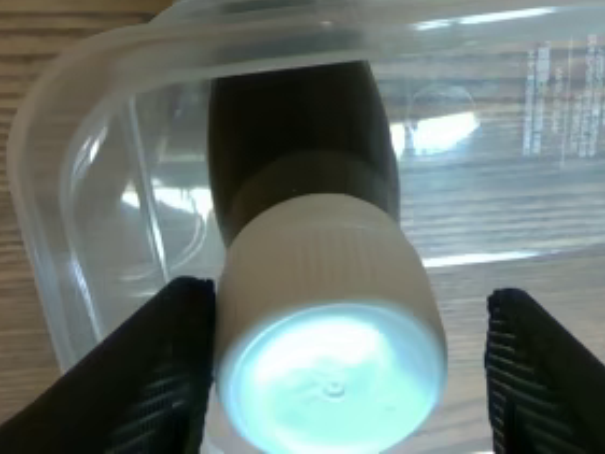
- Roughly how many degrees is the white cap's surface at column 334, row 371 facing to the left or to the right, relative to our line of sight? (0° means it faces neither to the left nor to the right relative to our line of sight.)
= right by 5°
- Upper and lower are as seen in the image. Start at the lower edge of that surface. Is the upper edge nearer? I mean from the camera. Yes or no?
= yes
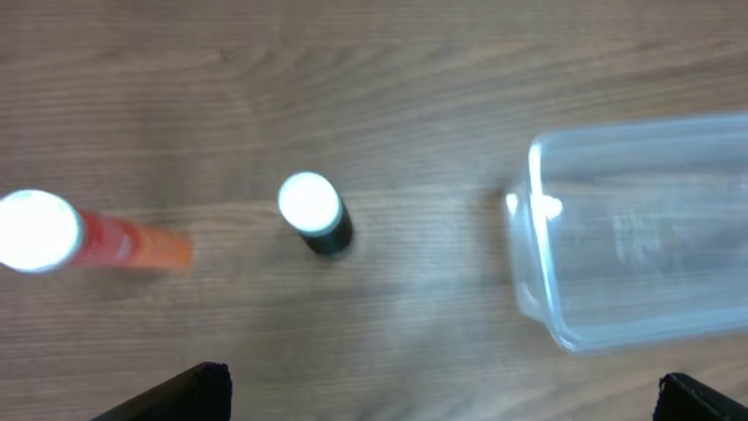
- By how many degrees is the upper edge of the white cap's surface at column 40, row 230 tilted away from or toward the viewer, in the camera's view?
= away by 5°
